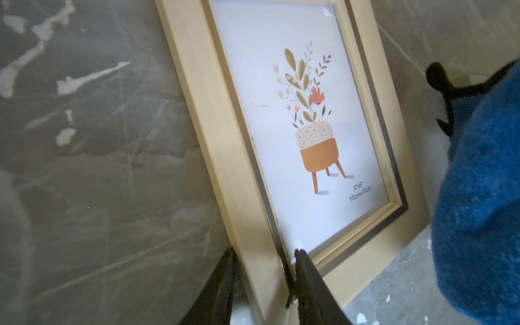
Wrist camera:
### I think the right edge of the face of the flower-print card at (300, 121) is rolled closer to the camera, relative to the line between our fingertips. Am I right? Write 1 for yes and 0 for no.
0

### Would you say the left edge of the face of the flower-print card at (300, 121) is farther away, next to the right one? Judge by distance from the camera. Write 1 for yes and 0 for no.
0

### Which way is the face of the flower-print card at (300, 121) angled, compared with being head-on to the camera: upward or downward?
Up

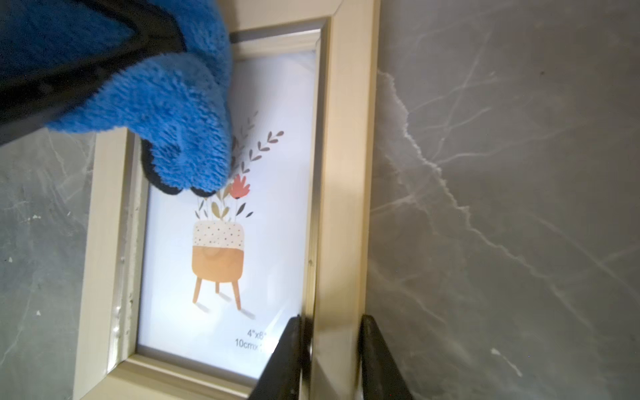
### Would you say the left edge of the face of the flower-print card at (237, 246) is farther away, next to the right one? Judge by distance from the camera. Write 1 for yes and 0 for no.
1

